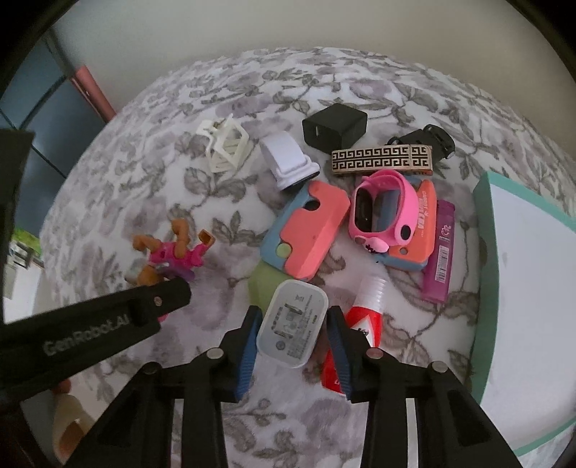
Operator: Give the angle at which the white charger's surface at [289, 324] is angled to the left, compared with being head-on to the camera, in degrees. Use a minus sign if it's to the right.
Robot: 9
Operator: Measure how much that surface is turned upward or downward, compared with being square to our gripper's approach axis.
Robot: 33° up
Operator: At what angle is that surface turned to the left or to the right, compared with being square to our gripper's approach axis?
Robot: 11° left
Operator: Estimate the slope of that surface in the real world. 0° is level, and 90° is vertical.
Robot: 2°
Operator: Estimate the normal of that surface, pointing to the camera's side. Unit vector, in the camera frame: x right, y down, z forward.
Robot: [-0.17, -0.40, -0.90]
